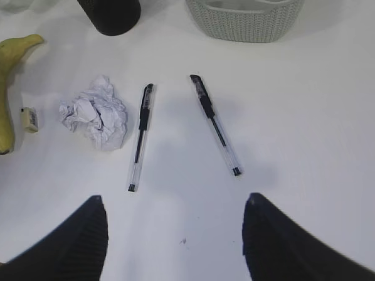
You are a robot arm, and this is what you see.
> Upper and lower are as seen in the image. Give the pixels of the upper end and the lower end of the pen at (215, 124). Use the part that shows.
(193, 73) and (238, 175)
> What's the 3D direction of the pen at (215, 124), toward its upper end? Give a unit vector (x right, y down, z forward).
x=-0.35, y=-0.89, z=0.27
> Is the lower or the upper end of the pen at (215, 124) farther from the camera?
upper
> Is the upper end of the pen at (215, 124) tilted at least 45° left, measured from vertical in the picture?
no
